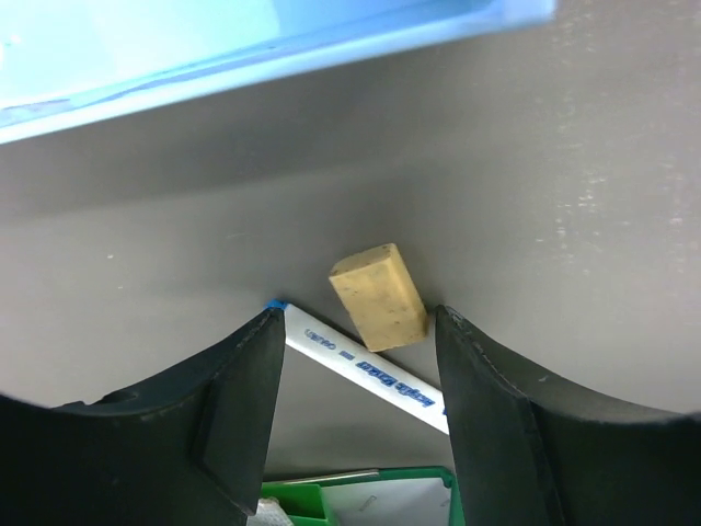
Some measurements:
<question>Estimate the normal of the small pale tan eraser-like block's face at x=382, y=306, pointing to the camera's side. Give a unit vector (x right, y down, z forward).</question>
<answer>(-0.18, 0.49, -0.85)</answer>
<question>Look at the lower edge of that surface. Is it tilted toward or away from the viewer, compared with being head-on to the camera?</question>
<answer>away</answer>
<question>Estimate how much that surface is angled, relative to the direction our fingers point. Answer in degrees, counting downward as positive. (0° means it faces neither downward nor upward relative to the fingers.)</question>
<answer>-20</answer>
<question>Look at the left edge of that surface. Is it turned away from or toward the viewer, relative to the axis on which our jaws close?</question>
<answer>away</answer>
